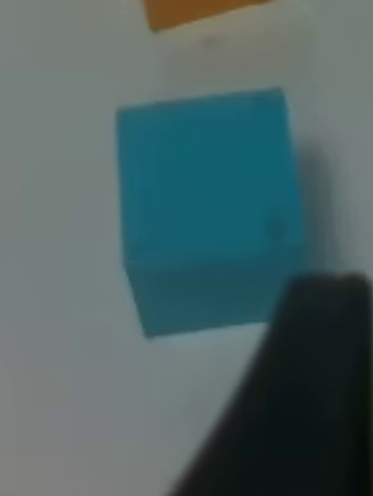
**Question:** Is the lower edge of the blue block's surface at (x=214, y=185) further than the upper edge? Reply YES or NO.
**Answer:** NO

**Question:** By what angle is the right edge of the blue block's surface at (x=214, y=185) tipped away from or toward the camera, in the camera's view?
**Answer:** Toward by 6 degrees

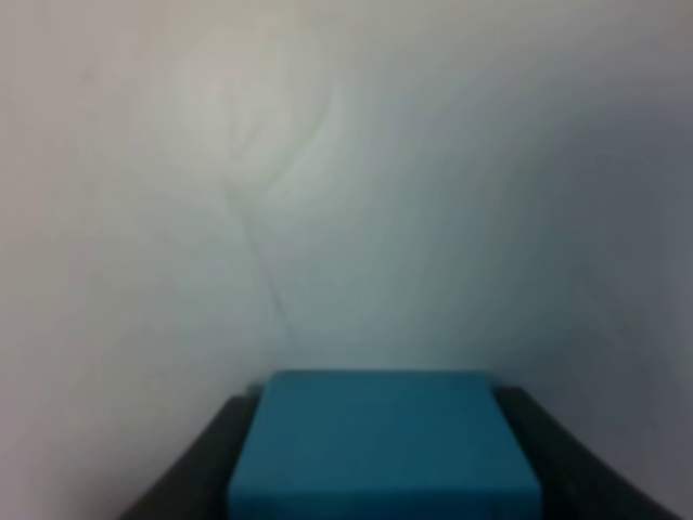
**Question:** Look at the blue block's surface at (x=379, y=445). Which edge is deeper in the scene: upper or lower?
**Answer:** Upper

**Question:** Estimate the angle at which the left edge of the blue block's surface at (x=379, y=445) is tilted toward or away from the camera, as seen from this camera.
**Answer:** Toward by 3 degrees

